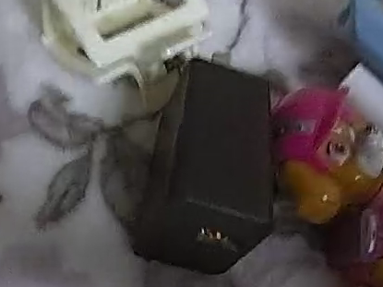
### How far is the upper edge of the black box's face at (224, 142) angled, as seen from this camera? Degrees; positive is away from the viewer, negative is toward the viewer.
34

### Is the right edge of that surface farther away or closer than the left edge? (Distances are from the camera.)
farther away

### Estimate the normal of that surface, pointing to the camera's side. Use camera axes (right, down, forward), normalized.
(0.32, -0.51, -0.80)

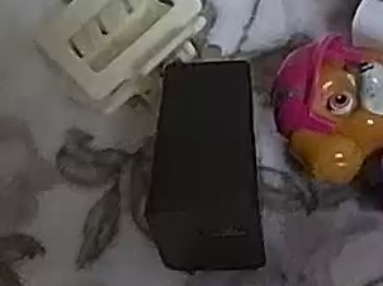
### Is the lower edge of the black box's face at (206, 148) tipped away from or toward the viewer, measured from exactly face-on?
toward

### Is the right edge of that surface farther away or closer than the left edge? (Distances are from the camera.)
closer

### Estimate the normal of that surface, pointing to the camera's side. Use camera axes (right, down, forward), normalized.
(-0.14, -0.54, -0.83)

